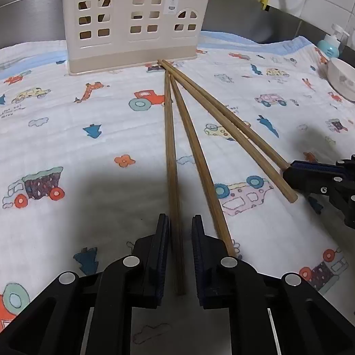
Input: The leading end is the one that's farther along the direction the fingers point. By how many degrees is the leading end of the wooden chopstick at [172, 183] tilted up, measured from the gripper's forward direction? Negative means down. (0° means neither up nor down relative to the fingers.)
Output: 38
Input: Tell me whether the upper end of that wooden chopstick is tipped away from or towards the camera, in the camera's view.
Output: away from the camera
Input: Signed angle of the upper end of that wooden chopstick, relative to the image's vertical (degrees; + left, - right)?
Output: 4
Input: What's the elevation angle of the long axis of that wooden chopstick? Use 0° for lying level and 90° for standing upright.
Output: 1 degree
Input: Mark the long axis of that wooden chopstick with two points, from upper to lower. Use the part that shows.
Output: [166, 71] and [181, 295]
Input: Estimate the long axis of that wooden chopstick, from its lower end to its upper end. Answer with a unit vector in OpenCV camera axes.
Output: [-0.07, -0.83, 0.56]
